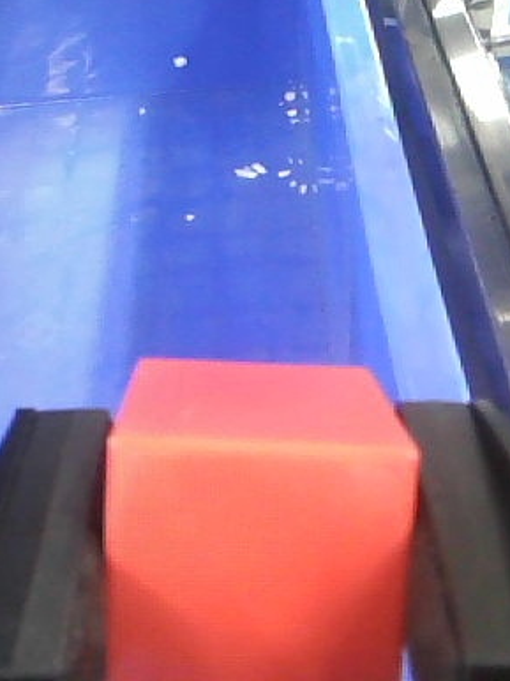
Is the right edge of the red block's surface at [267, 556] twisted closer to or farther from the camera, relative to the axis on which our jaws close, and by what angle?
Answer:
0 deg
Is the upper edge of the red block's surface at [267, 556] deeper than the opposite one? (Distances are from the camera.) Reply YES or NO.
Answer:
NO
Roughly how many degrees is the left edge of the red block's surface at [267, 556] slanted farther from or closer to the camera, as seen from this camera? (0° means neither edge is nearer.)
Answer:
2 deg closer
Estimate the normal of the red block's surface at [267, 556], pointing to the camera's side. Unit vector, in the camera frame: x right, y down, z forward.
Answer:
x=0.02, y=0.27, z=-0.96
